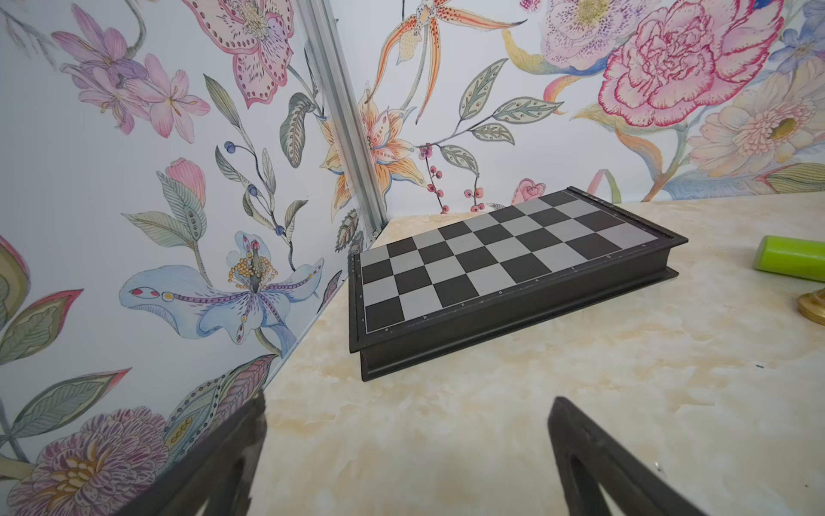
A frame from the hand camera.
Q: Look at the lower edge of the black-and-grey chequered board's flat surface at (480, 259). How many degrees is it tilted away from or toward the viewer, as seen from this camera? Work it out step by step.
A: Normal (right, down, forward): [-0.22, -0.83, -0.52]
Result: Toward the viewer by 56 degrees.
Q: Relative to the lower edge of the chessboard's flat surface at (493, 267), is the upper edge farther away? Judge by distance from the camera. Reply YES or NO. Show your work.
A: Normal (right, down, forward): [-0.22, -0.83, -0.52]
Result: YES
